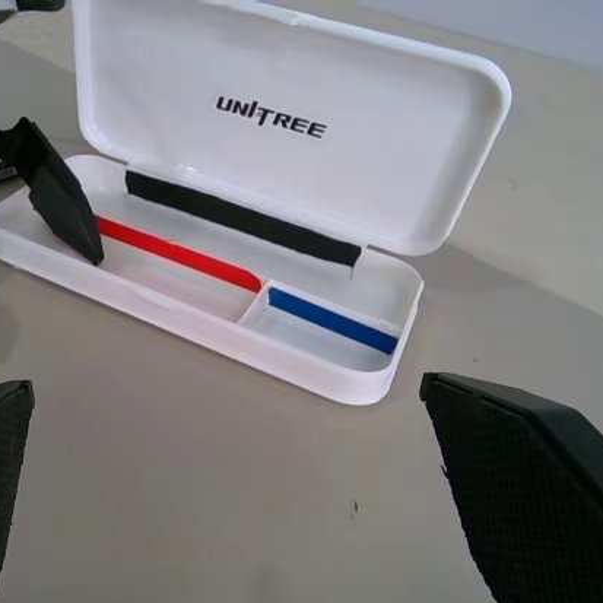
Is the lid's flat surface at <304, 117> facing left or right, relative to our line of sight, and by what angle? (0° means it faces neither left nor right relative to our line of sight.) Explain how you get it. Normal (right, down, forward): x=-0.36, y=0.53, z=-0.77
Result: Left by 21 deg
